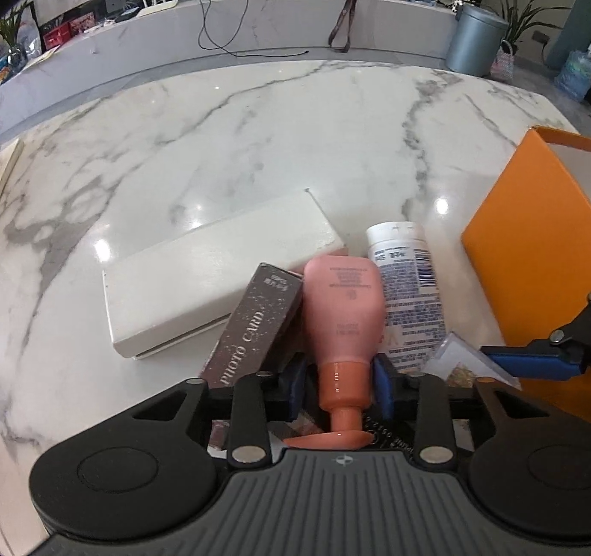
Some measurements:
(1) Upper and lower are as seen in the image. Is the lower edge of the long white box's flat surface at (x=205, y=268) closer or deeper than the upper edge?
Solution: Closer.
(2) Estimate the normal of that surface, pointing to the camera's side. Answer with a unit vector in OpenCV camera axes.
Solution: [0.00, -0.47, -0.88]
